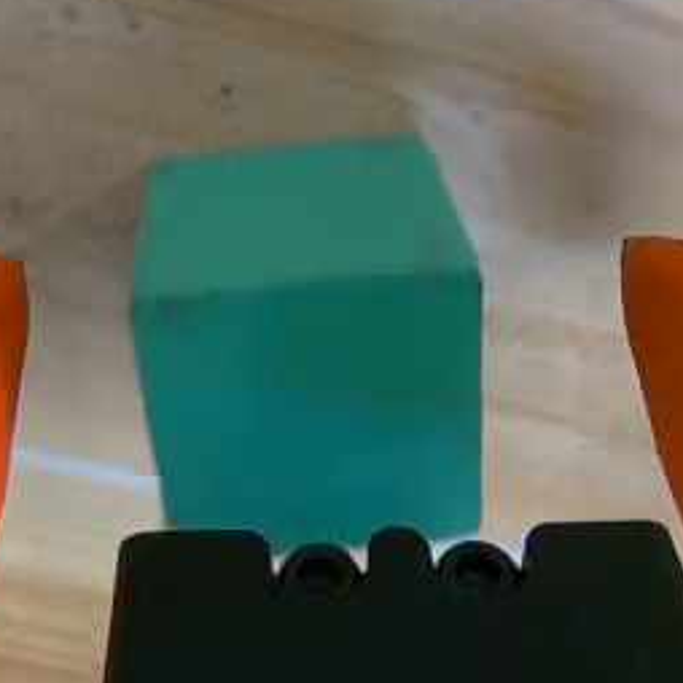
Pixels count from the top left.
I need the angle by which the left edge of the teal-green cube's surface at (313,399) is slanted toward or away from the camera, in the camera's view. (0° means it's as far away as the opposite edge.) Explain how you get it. Normal (right, down, forward): [0.09, 0.47, -0.88]
Result: 4 degrees toward
